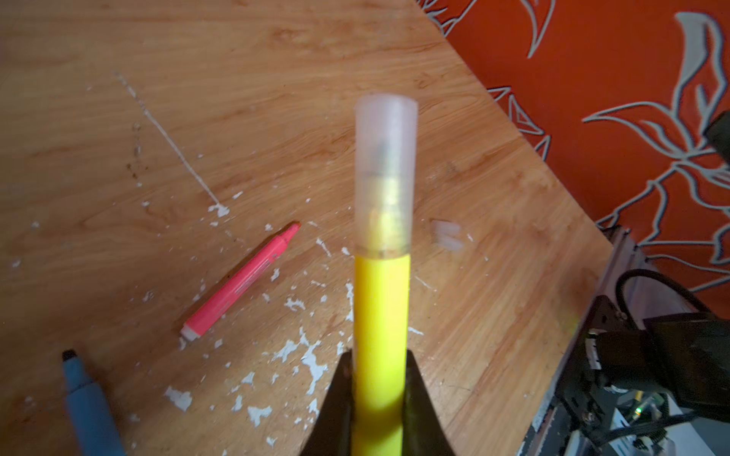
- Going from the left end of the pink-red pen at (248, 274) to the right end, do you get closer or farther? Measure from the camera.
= farther
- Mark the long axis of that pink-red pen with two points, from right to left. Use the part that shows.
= (299, 223) and (184, 337)
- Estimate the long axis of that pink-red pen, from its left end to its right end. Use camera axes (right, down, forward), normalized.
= x=0.55, y=-0.65, z=0.52
